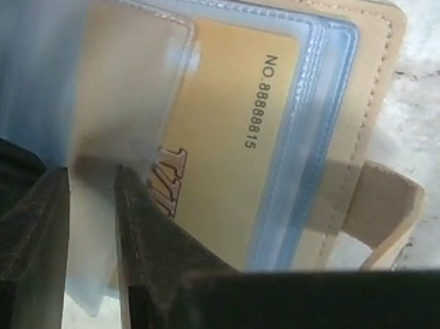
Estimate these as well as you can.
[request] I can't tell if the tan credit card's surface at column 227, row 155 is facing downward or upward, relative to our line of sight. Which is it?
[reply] down
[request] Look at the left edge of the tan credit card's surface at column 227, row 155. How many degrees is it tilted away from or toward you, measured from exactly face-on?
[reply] toward by 8°
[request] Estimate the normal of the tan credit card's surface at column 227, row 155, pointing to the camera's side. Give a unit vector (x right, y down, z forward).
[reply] [0.11, 0.36, -0.93]
